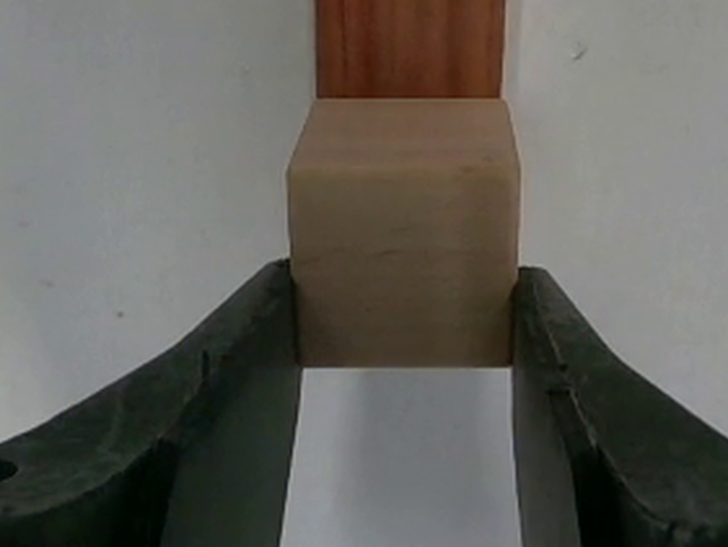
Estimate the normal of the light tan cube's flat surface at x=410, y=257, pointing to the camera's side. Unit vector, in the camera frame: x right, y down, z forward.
[-0.05, 0.40, -0.91]
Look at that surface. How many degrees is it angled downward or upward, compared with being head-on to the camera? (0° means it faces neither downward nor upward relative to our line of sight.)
down by 23 degrees
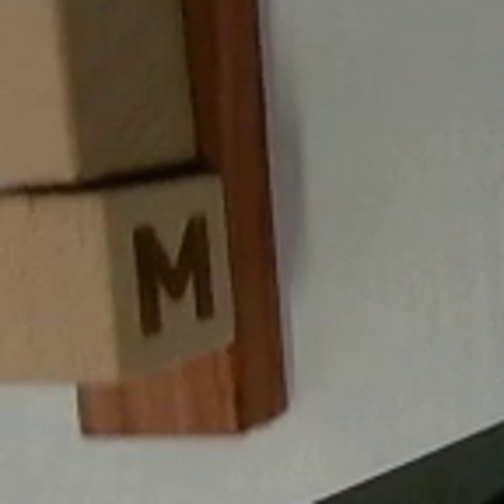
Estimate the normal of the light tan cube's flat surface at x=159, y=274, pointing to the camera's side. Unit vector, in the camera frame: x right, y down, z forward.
[0.85, -0.01, -0.53]
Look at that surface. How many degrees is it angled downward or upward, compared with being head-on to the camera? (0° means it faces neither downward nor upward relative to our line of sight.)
0 degrees
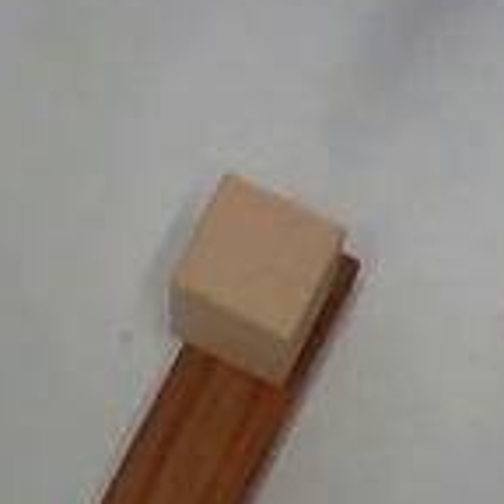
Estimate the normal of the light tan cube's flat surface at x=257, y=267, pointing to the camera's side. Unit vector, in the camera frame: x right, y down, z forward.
[0.04, -0.45, -0.89]
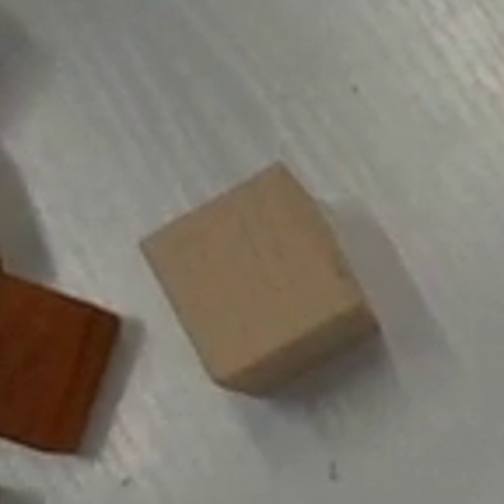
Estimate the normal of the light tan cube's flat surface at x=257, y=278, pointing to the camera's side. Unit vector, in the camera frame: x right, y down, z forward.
[-0.22, -0.17, -0.96]
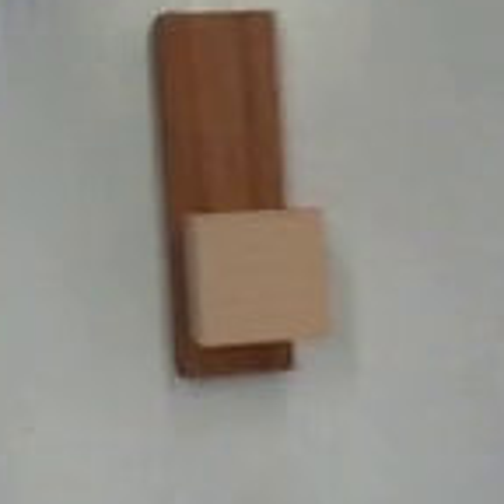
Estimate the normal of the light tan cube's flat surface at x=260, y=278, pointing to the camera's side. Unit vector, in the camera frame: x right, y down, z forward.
[0.13, 0.02, -0.99]
